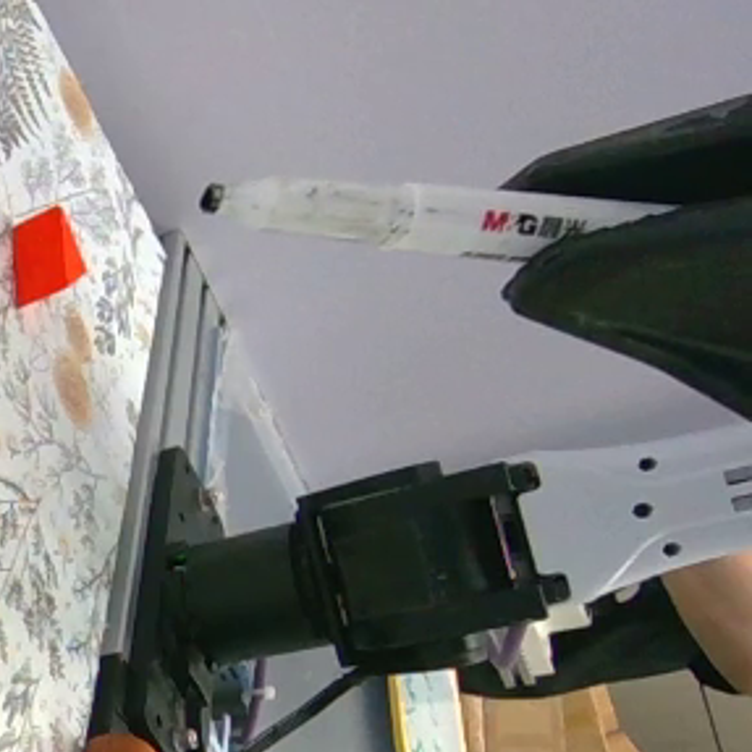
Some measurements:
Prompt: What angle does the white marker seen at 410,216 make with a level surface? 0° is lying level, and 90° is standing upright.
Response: 47°

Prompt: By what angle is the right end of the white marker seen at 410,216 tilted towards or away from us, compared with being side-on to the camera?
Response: 27° away

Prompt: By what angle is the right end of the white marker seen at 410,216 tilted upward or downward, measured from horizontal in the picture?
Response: 4° down

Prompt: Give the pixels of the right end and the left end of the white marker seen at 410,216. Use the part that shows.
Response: 661,233 and 200,200

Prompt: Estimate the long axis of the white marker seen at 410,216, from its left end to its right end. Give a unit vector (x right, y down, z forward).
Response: [0.88, 0.14, 0.44]

